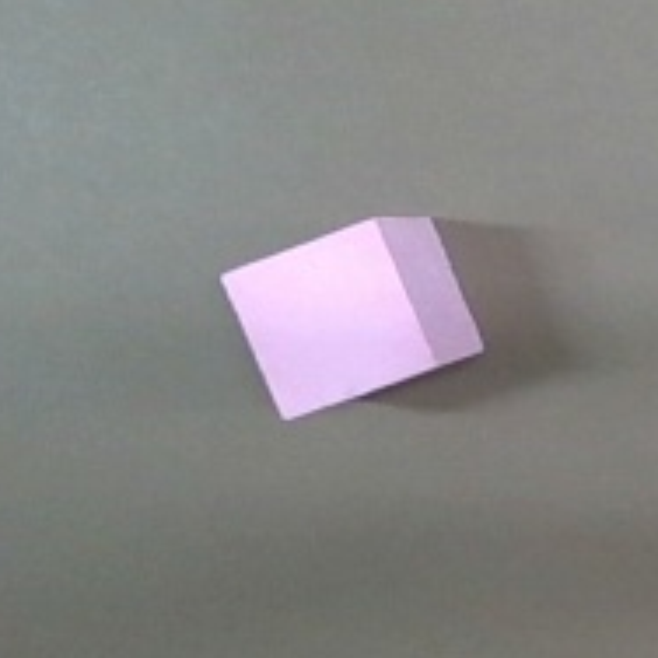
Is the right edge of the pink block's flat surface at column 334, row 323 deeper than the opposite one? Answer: Nope.
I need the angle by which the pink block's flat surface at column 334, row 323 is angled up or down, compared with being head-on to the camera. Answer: Down by 5°.
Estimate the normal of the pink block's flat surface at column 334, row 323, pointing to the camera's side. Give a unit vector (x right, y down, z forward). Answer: [-0.39, 0.09, -0.92]
